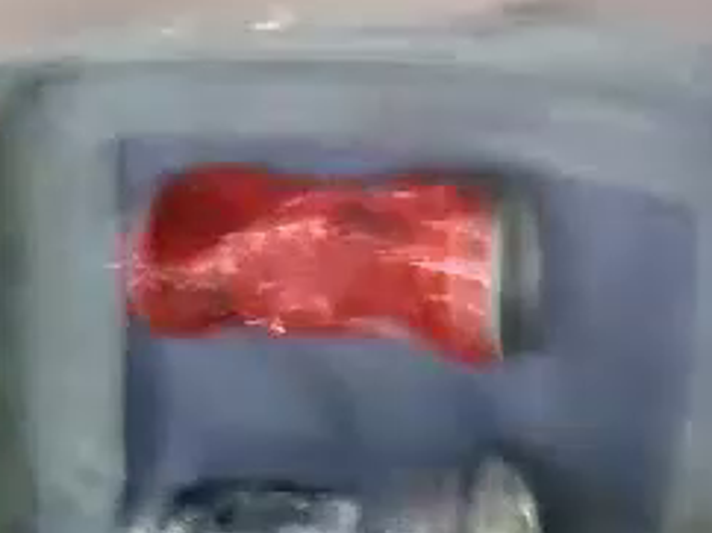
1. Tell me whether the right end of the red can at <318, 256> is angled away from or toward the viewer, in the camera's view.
toward the viewer
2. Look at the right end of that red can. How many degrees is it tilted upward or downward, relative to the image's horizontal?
downward by 5°
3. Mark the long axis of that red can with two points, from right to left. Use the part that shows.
<504, 274> and <130, 245>
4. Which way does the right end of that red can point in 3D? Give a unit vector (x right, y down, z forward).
[0.90, 0.06, -0.44]
